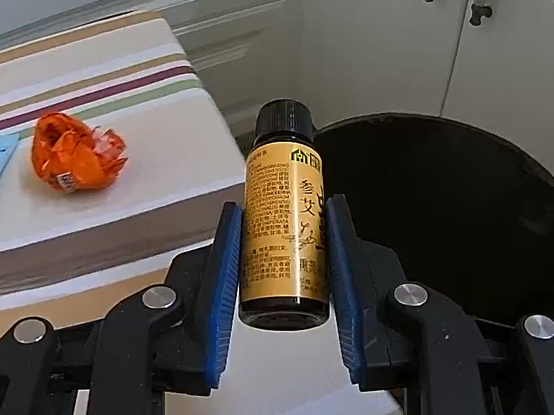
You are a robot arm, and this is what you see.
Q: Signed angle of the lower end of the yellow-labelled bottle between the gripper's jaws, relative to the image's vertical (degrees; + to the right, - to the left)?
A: 1
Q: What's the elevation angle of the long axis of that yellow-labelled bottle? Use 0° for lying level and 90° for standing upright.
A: 5°.
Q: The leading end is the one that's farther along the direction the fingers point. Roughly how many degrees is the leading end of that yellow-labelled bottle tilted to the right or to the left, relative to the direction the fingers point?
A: 0°.
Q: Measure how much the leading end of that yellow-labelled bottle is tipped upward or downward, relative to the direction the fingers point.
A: Upward by 29°.
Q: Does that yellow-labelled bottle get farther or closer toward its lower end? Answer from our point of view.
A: Closer.
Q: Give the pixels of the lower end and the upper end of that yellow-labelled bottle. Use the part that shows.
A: (284, 330) and (281, 99)
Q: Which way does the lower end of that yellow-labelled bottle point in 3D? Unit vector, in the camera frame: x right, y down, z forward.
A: [0.00, 0.84, -0.54]
